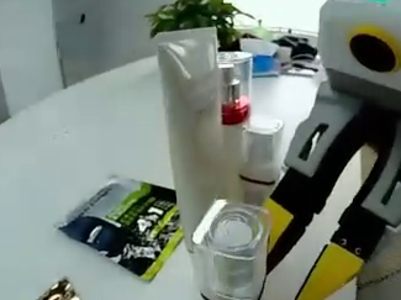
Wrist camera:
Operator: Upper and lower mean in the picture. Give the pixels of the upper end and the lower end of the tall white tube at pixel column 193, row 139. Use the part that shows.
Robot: column 191, row 29 and column 201, row 249
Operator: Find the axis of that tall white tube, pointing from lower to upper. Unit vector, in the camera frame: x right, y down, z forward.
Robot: x=-0.04, y=-0.90, z=-0.43
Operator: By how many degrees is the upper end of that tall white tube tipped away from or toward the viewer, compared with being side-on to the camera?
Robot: toward by 28°
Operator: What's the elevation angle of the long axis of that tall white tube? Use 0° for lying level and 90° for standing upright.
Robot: 86°
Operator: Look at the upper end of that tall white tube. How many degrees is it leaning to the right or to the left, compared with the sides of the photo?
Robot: left by 3°
